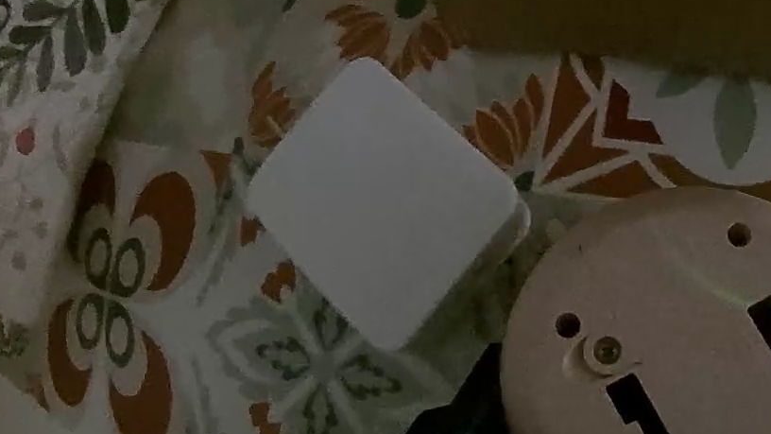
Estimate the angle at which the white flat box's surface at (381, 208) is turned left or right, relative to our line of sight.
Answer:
left by 23°
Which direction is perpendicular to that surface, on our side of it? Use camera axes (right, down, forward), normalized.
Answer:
x=-0.37, y=-0.22, z=-0.90
